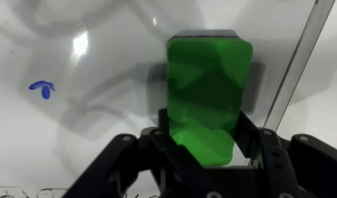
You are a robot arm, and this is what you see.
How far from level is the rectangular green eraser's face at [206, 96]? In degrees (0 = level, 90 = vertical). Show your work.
Normal (right, down, forward): x=0.02, y=0.38, z=-0.92
Up: x=0.07, y=0.42, z=-0.91
Result: 3 degrees
